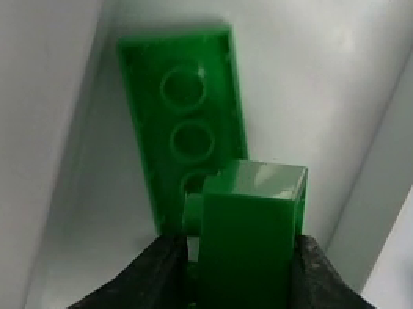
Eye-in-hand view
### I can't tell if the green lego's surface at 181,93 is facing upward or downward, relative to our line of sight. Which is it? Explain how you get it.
Normal (right, down, forward): x=0.08, y=0.35, z=-0.93
Result: downward

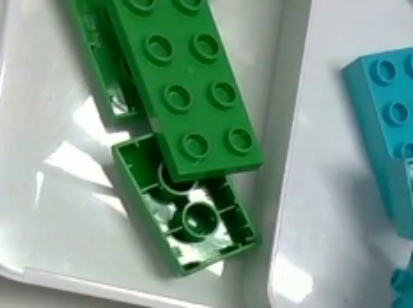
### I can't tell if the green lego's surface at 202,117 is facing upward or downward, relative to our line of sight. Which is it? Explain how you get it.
Normal (right, down, forward): x=0.28, y=-0.33, z=-0.90
Result: upward

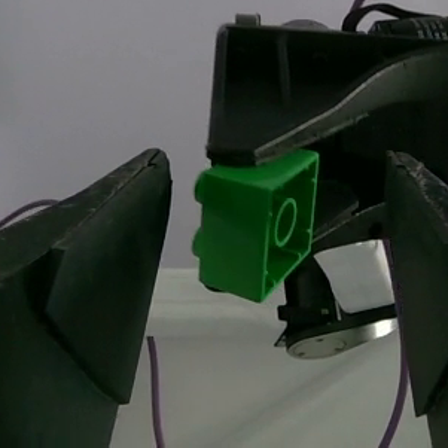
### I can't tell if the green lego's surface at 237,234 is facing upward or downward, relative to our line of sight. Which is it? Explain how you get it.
Normal (right, down, forward): x=-0.52, y=0.40, z=-0.76
Result: downward

